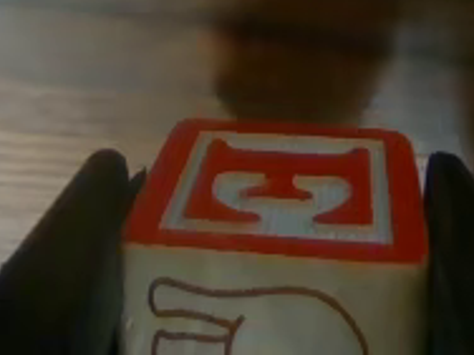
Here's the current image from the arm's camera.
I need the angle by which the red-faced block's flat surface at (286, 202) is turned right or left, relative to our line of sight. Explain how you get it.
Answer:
Normal (right, down, forward): x=0.02, y=-0.80, z=-0.60
Result: right by 4 degrees
